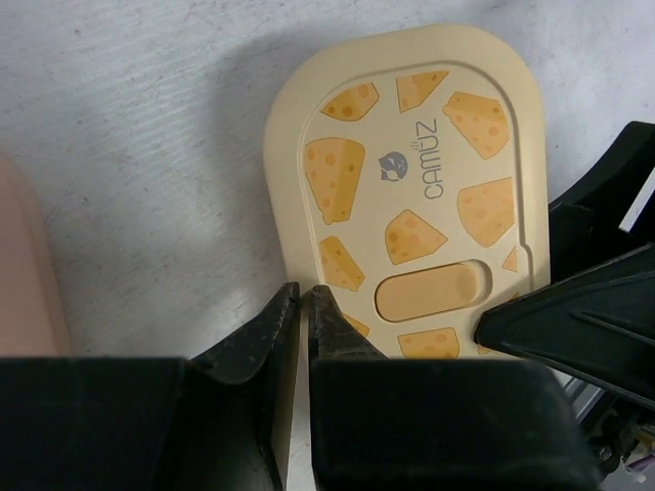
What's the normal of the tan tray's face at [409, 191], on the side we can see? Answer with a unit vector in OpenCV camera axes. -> x=0.09, y=0.25, z=-0.97
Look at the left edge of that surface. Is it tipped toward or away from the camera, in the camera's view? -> Toward the camera.
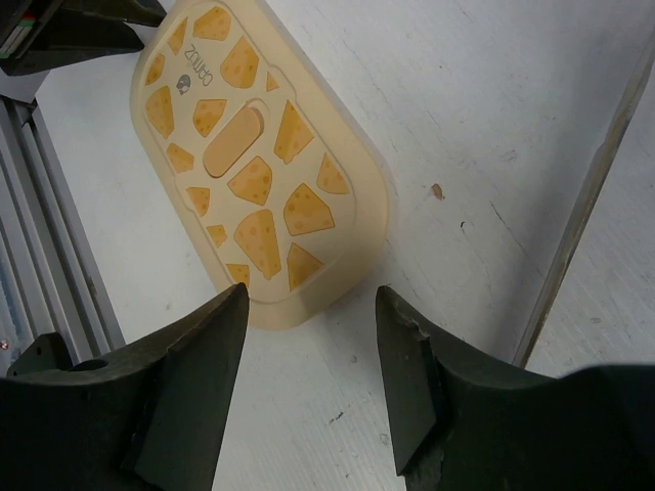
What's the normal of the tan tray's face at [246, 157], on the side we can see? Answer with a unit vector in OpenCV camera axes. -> x=-0.44, y=-0.02, z=-0.90
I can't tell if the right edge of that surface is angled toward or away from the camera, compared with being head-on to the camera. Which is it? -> Toward the camera.
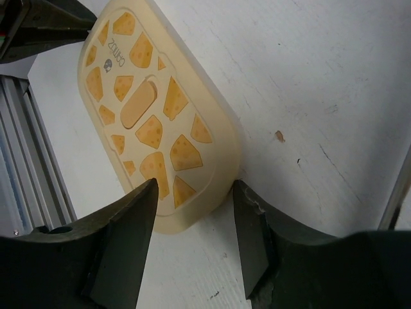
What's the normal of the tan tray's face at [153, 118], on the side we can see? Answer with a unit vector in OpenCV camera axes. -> x=-0.55, y=0.01, z=-0.84
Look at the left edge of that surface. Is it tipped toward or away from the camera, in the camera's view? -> Away from the camera.
